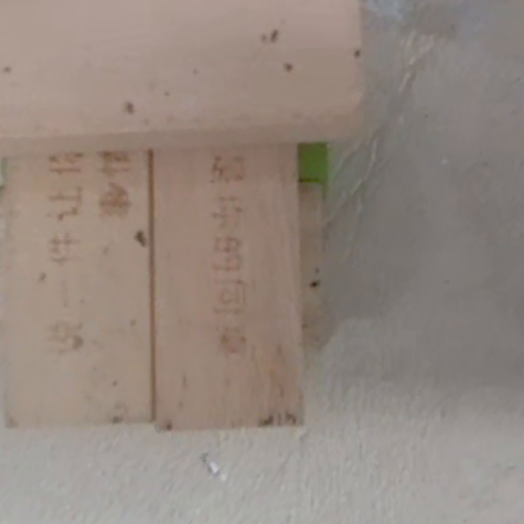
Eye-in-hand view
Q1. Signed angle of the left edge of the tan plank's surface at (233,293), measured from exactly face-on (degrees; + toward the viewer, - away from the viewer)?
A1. -4

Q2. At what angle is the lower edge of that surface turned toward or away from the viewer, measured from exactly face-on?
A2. 4° toward

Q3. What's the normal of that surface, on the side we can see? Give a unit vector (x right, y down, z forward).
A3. (-0.04, -0.10, -0.99)

